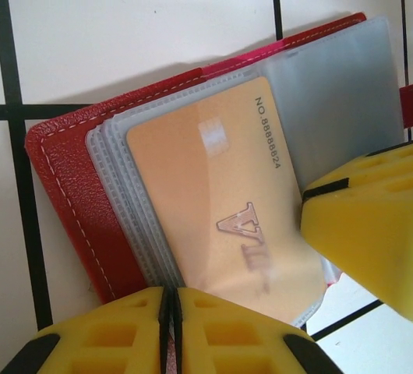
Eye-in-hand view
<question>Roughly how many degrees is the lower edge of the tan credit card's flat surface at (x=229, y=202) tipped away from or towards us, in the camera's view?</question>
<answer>5° away from us.</answer>
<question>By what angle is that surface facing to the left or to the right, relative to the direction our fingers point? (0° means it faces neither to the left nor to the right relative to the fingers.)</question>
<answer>30° to the right.</answer>
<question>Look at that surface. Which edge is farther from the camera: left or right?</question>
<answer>The right edge.</answer>
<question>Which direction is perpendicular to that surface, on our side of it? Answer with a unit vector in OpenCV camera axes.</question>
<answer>(0.56, 0.02, -0.83)</answer>
